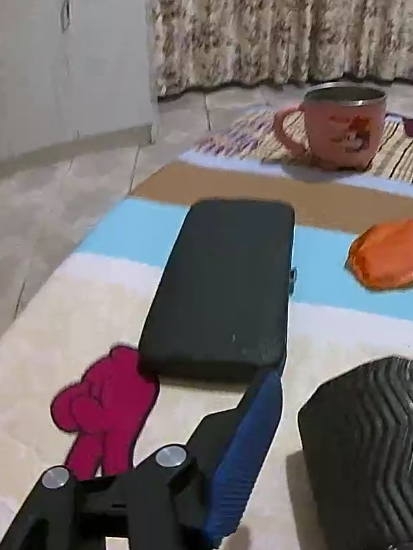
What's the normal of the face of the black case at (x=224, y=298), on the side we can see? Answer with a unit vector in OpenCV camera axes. [-0.11, -0.75, -0.65]
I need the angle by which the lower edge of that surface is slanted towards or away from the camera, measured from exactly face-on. towards the camera by 46 degrees
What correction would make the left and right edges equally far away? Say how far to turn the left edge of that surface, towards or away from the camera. turn it towards the camera by 7 degrees
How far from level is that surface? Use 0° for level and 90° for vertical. 2 degrees
